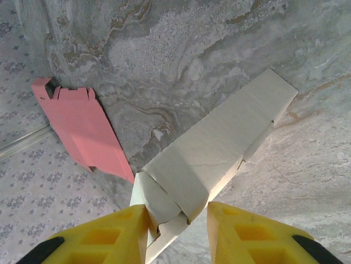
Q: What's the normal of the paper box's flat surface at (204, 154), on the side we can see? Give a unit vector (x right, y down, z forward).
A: x=0.17, y=-0.59, z=-0.79
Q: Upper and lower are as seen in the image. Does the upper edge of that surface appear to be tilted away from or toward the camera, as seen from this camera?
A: Away from the camera.
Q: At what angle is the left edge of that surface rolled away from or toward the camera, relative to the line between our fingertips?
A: Toward the camera by 11 degrees.
